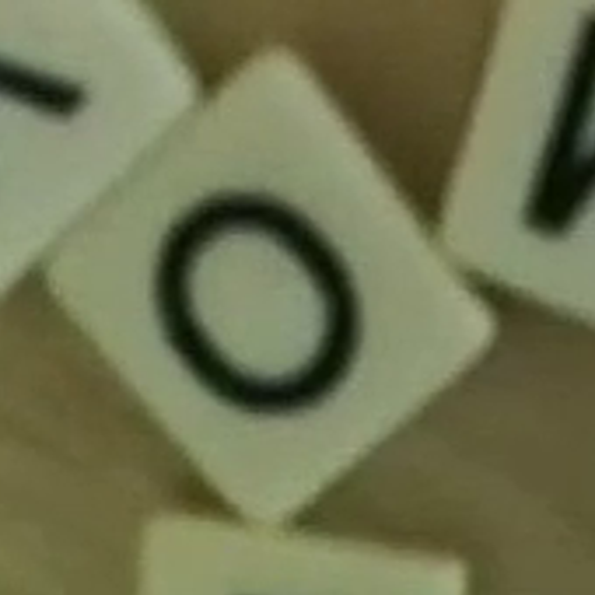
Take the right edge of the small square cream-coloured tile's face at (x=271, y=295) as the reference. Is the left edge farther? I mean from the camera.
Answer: yes
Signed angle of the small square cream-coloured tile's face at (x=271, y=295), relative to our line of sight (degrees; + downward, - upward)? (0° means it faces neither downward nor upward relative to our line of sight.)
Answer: 9
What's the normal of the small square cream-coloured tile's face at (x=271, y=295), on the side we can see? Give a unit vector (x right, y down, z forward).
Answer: (-0.22, 0.15, -0.96)
